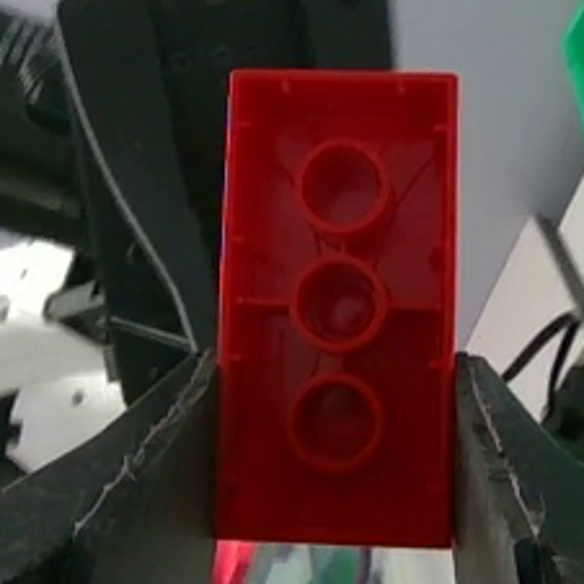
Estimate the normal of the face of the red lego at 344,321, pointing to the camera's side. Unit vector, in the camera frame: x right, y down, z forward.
(-0.11, -0.09, -0.99)

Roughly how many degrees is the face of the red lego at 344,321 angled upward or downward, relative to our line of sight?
Upward by 3°

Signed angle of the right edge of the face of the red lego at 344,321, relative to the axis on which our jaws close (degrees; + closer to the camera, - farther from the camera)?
1

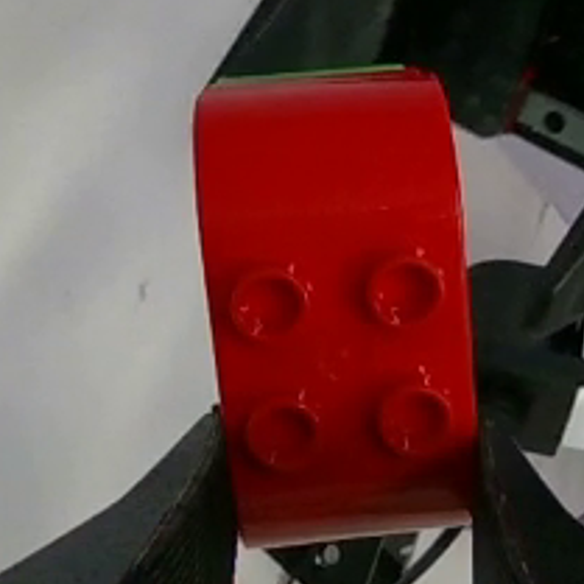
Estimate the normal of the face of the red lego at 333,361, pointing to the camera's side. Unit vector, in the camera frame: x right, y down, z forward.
(-0.01, 0.16, -0.99)

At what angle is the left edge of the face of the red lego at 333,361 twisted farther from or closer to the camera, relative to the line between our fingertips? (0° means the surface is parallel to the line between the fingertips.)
Closer to the camera by 5°

